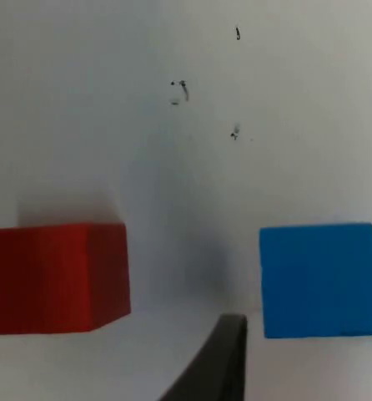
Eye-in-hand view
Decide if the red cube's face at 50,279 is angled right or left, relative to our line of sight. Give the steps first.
Normal (right, down, forward): x=-0.24, y=-0.07, z=-0.97
Result: left
